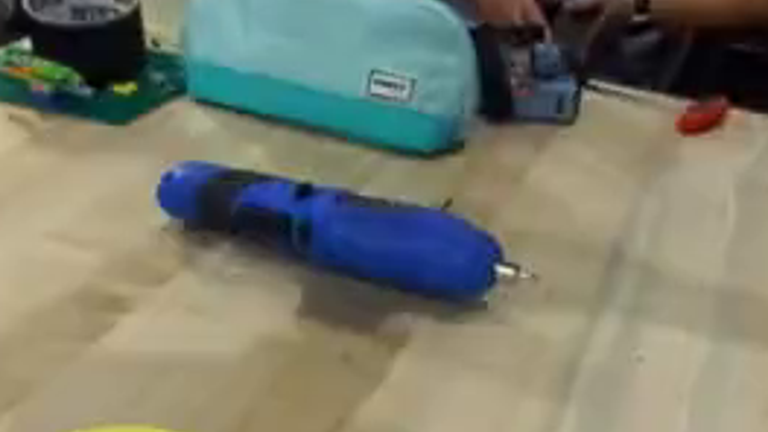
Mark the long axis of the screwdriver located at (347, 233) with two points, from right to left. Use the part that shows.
(528, 280) and (159, 183)
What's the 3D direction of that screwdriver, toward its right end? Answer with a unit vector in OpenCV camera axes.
(0.90, 0.22, -0.37)
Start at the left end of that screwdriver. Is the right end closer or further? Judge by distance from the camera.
Closer.
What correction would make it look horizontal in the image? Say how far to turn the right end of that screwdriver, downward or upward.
Turn it up by 15°.
